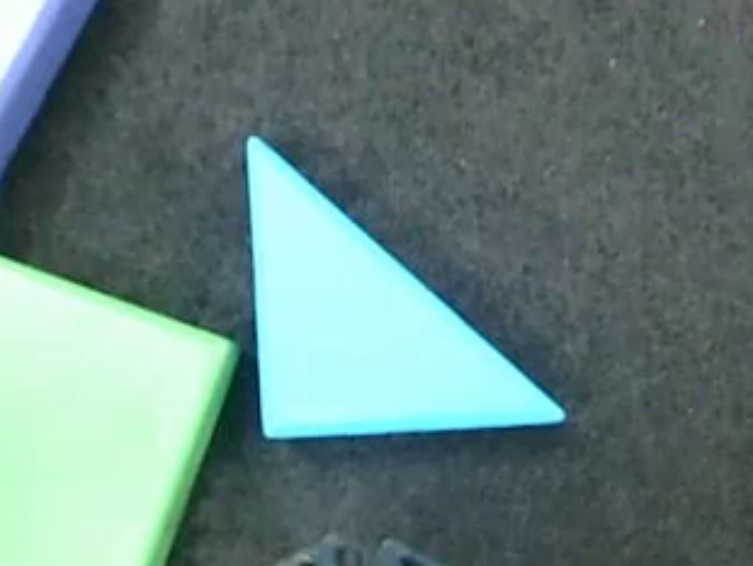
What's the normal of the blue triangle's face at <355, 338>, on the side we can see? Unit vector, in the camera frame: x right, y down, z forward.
x=-0.08, y=-0.11, z=-0.99
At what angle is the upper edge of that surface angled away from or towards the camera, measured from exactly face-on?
3° away from the camera.
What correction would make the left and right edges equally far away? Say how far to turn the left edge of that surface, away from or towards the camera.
Turn it 5° towards the camera.
